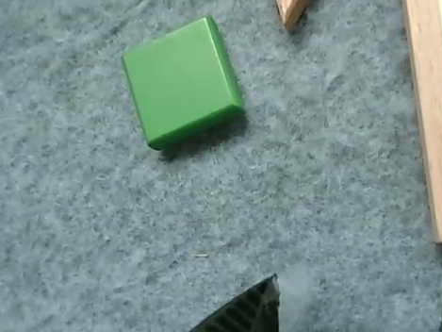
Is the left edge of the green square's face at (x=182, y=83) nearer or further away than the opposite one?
Further away
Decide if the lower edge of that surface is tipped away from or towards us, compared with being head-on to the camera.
Towards us
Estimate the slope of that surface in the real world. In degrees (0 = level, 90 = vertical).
2 degrees
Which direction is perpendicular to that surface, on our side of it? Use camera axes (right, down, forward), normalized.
[-0.35, -0.23, -0.91]
